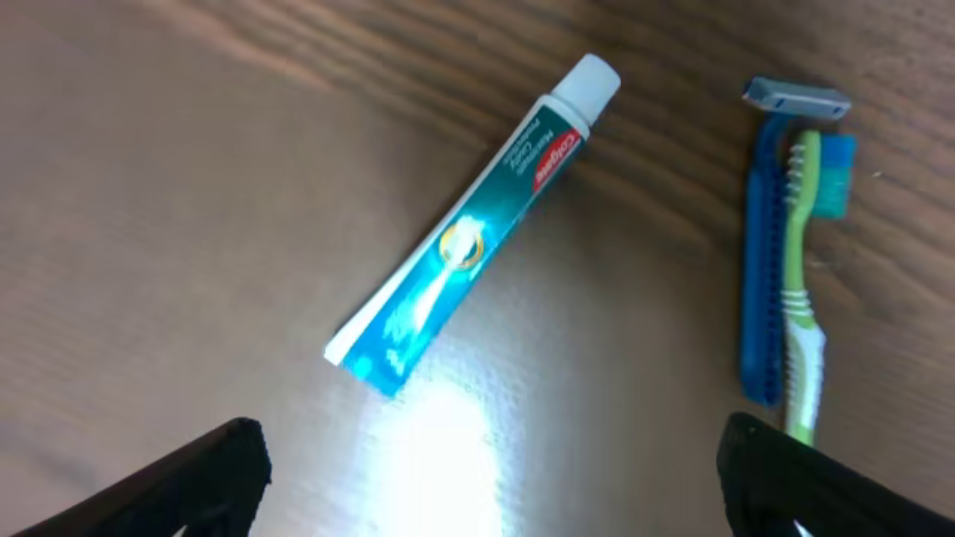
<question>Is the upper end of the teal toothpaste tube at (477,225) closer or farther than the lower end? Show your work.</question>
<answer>Ends: upper (608,64); lower (352,379)
Axis, lower to upper (right, down, forward): (0.62, -0.75, -0.22)
Result: closer</answer>
